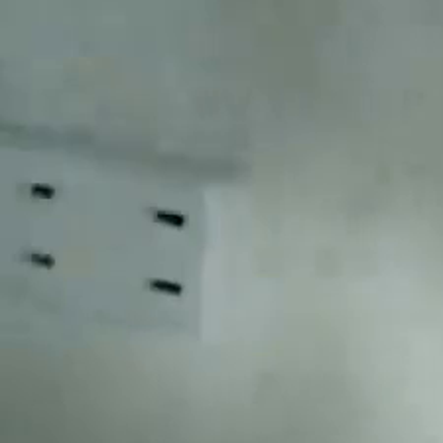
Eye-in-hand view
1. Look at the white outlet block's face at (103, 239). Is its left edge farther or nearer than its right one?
farther
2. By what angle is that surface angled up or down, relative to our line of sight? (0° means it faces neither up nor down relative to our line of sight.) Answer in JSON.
{"direction": "down", "degrees": 7}
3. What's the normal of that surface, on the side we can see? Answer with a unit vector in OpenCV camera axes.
[-0.39, 0.08, -0.92]
